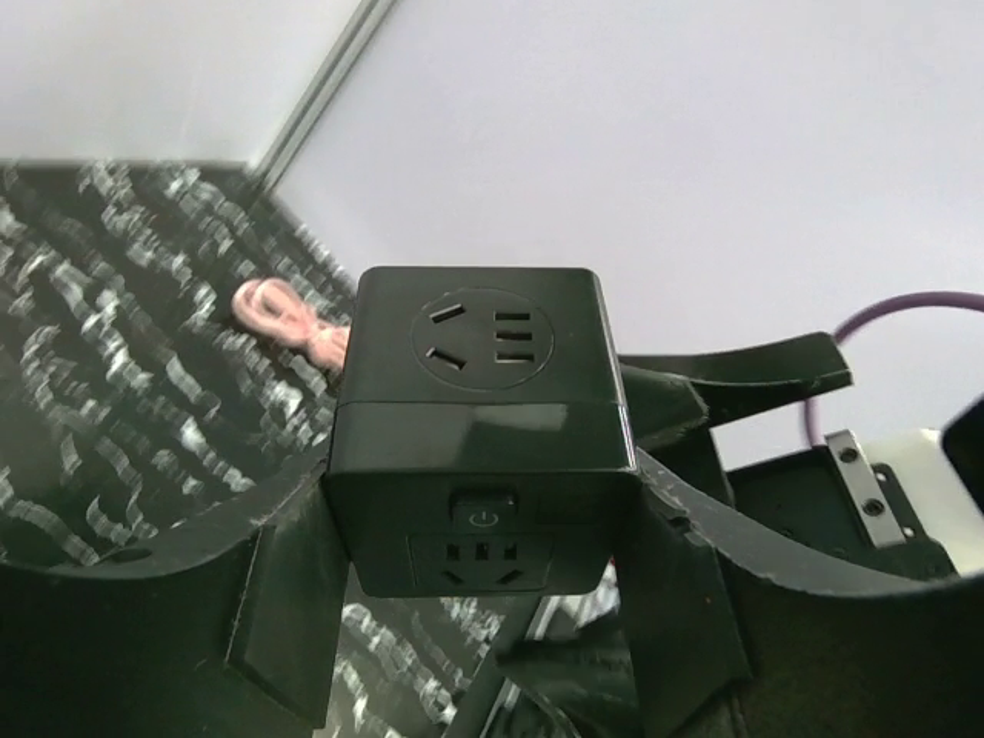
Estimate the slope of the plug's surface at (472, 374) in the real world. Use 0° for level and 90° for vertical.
41°
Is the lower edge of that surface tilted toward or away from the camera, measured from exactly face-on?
toward
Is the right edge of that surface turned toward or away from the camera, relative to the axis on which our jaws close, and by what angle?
0°
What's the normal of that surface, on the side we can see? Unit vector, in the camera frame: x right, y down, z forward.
x=0.02, y=-0.64, z=-0.77
